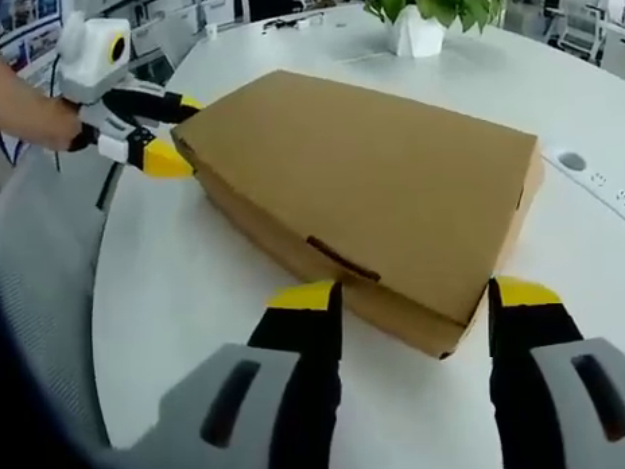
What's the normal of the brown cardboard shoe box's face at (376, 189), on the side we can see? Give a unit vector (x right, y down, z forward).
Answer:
[-0.25, -0.59, -0.77]
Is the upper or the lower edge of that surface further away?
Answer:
upper
